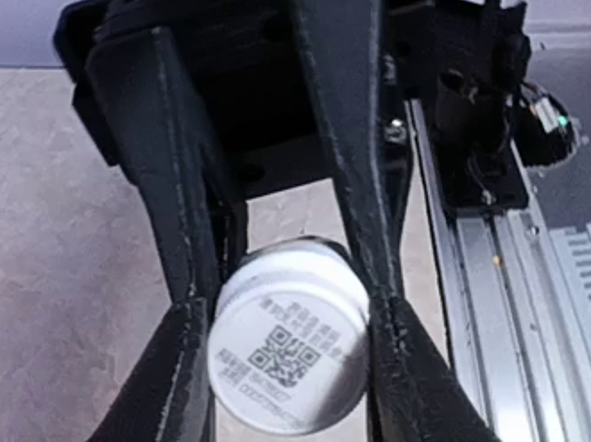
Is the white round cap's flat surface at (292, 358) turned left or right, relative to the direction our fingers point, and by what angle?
2° left
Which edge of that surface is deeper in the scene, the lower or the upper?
The lower edge
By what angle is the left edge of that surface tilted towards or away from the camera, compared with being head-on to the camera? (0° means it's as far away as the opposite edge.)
1° away from the camera
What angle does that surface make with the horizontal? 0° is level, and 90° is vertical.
54°
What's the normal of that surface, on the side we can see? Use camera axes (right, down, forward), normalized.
(-0.02, 0.16, -0.99)
